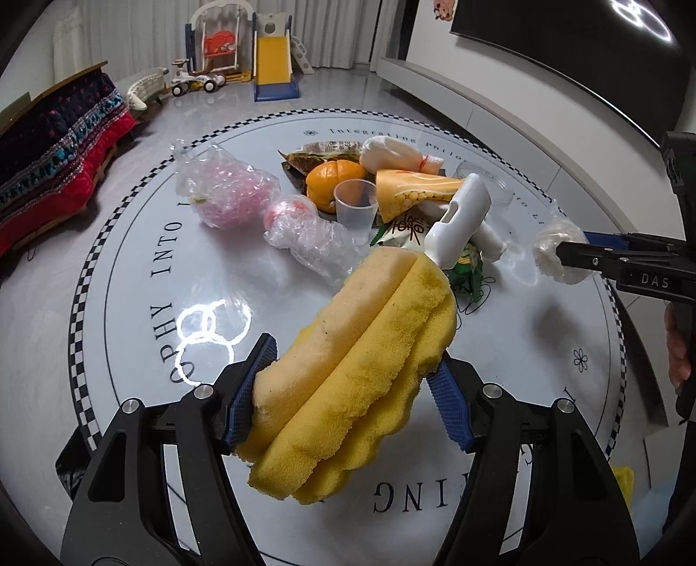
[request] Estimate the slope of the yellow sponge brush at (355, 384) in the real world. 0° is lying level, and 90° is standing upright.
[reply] 13°.
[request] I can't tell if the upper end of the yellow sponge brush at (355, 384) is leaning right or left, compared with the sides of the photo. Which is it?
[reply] Right.
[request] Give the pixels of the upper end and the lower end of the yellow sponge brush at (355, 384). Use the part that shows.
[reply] (440, 265) and (260, 493)
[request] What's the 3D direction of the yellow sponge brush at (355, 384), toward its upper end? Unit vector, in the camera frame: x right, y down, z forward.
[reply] (0.61, -0.72, 0.33)
